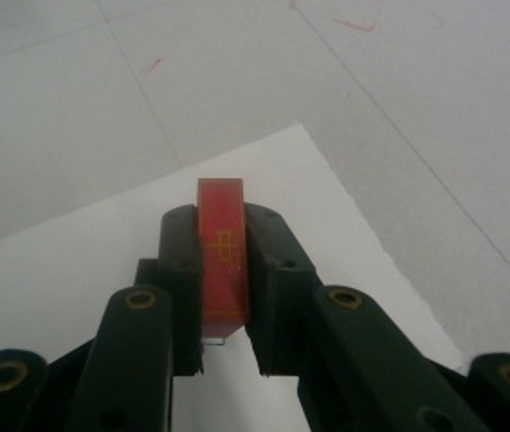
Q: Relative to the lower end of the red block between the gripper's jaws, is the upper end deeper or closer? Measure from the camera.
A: deeper
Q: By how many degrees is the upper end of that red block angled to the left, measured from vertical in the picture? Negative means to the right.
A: 4
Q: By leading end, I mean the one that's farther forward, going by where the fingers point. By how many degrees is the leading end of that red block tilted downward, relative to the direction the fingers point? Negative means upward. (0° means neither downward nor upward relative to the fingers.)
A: -43
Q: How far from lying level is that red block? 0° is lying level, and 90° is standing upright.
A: 4°
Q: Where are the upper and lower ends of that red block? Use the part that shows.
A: (218, 178) and (228, 337)
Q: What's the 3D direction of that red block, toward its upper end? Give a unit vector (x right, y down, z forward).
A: x=-0.09, y=-0.88, z=0.47
